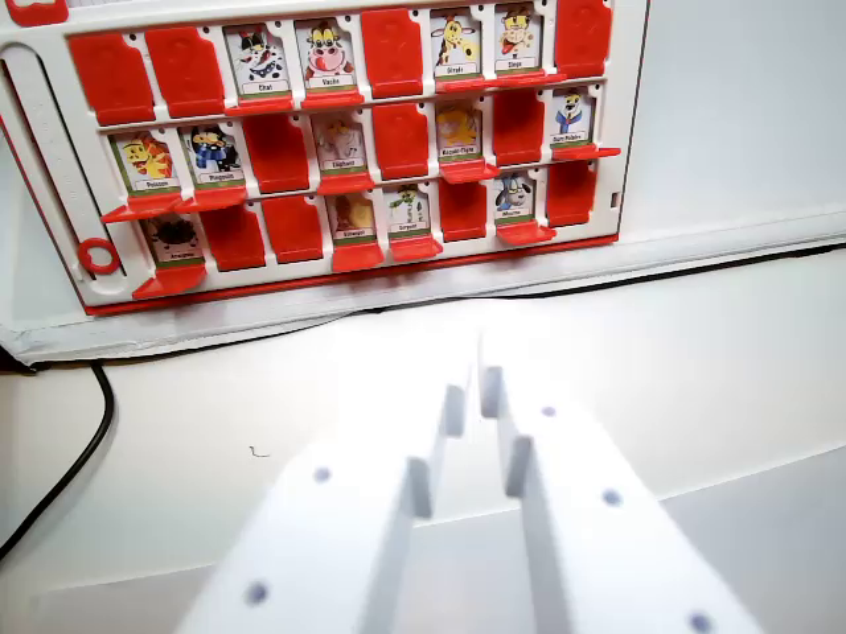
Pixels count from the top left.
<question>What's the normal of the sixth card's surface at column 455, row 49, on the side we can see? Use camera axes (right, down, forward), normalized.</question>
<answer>(0.19, 0.54, -0.82)</answer>
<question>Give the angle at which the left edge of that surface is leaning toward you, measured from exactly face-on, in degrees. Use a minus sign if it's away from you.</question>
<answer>14</answer>
